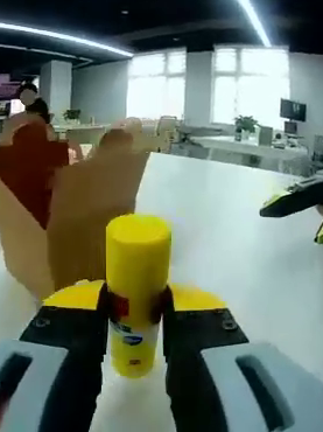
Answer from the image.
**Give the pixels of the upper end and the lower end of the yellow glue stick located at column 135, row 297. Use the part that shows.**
column 139, row 214 and column 130, row 377

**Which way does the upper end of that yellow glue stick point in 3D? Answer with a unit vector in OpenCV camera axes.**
[0.06, -0.93, -0.36]

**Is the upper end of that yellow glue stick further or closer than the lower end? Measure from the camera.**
Closer.

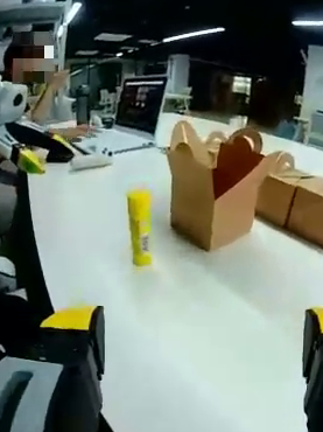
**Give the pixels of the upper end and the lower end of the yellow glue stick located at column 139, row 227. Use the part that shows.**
column 138, row 189 and column 142, row 265

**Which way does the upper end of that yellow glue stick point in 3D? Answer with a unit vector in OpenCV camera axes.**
[0.01, -0.88, -0.48]

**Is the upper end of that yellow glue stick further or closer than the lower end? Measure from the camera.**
Closer.

